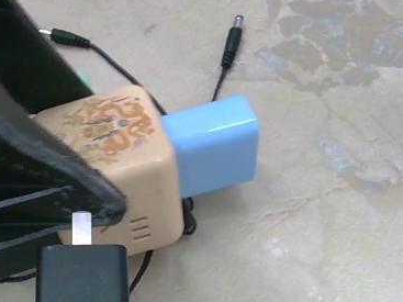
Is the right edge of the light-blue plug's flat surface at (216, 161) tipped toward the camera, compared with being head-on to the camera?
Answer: no
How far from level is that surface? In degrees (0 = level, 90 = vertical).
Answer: 68 degrees
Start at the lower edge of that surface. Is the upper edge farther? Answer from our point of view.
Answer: no
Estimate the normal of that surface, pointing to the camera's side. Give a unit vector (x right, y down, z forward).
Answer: (0.34, 0.60, -0.73)
